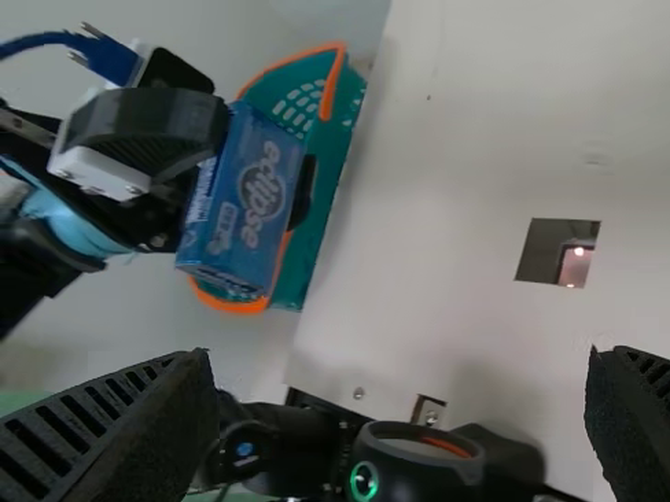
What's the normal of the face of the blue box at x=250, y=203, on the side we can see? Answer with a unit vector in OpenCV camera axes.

(0.65, -0.11, -0.75)

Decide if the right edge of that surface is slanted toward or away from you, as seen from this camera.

away from me

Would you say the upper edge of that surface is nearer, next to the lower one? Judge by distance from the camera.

no

